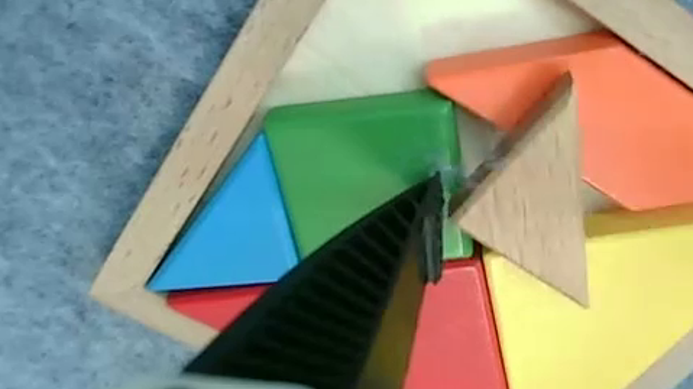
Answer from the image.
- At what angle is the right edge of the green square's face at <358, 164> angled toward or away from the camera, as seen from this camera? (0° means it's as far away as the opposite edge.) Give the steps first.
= Normal (right, down, forward): (-0.13, 0.55, -0.83)
Result: Toward by 8 deg.
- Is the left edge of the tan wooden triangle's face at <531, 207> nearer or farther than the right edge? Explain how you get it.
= Normal (right, down, forward): (0.07, 0.53, -0.84)
Result: Nearer.
